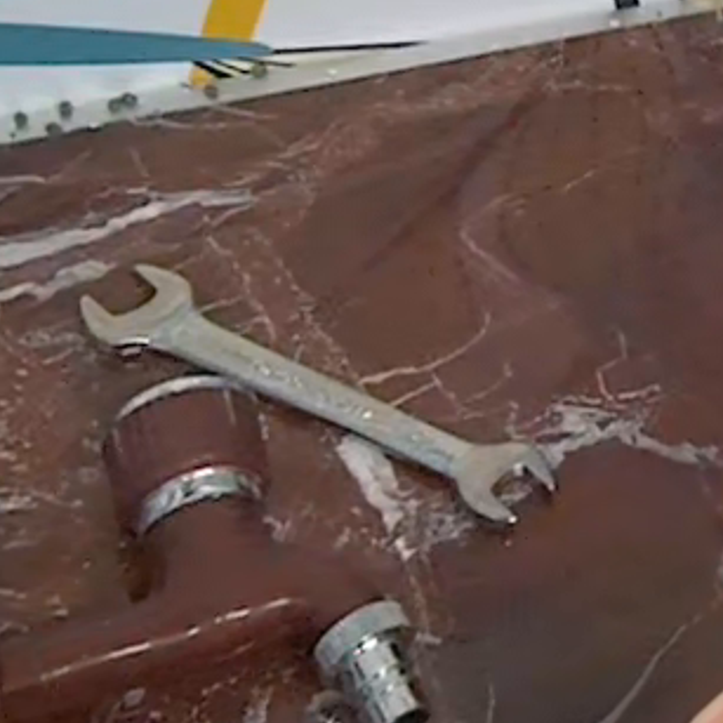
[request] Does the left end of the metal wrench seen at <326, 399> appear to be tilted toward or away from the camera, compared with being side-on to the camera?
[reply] away
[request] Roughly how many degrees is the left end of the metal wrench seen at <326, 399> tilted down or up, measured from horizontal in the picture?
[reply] up by 25 degrees
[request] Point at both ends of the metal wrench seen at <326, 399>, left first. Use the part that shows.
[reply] <89, 287> and <544, 503>
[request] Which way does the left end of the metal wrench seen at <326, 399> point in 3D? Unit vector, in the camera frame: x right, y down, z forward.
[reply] [-0.84, -0.41, 0.36]
